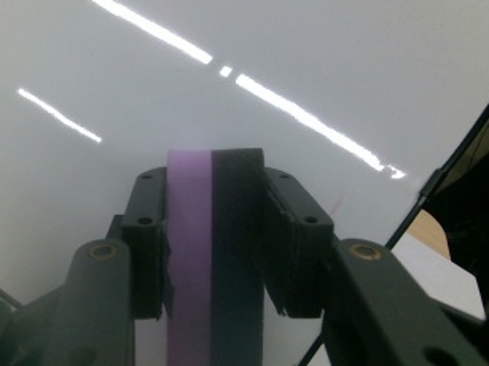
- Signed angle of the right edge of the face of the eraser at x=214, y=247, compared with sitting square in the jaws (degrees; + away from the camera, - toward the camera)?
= -4
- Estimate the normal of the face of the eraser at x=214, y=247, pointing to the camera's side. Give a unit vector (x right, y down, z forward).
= (0.12, 0.04, -0.99)
